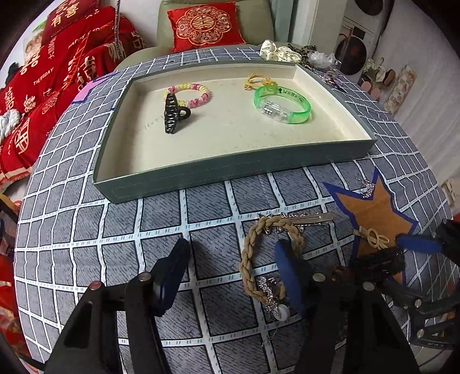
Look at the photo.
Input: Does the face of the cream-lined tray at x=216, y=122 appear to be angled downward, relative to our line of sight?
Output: nope
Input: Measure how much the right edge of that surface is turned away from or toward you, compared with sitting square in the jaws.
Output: away by 2°
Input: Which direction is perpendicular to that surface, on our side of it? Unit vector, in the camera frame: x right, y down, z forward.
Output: (0.03, -0.51, -0.86)
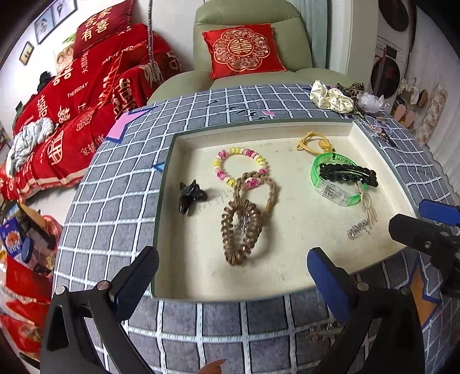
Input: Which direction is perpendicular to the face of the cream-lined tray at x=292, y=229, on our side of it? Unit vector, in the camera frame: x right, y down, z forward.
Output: (-0.10, -0.61, -0.79)
